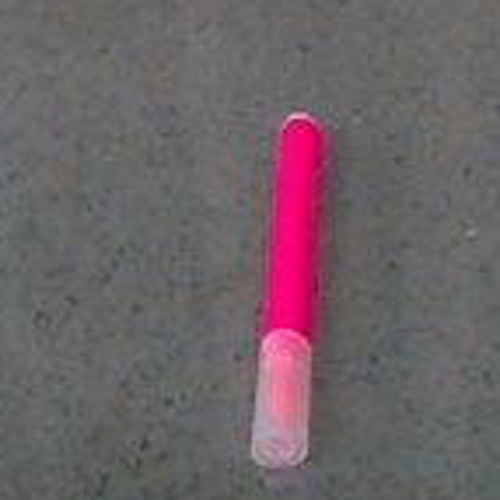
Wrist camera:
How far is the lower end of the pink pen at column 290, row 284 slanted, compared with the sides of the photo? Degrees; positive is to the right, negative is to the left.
-4
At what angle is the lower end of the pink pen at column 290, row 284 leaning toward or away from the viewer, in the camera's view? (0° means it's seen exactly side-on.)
42° toward
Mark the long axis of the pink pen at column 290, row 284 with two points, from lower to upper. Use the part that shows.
column 276, row 467 and column 303, row 113
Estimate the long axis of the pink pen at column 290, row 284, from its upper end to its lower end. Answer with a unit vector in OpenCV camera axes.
[-0.07, 0.73, -0.68]
